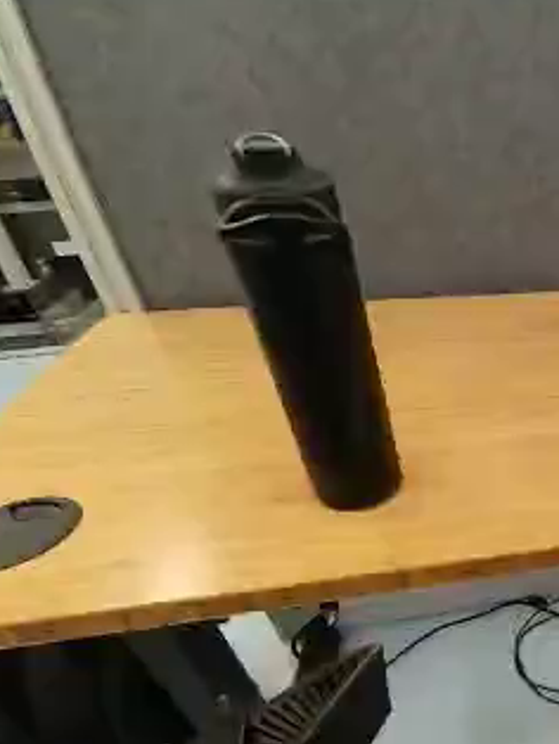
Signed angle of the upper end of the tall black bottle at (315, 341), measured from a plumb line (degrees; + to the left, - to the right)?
-1
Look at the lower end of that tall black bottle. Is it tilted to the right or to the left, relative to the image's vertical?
Right
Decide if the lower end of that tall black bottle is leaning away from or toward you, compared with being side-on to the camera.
Away
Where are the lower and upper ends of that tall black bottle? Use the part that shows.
(362, 508) and (258, 134)
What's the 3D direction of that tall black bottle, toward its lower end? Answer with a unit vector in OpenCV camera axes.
(0.22, 0.88, 0.42)
